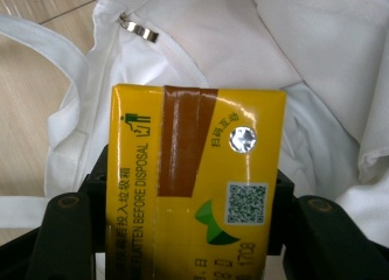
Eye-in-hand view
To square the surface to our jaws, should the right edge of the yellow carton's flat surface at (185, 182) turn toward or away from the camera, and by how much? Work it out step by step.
Normal (right, down, forward): x=0.15, y=0.11, z=-0.98
Line between the fingertips: x=0.99, y=0.01, z=0.17
Result: Turn it away from the camera by 1°
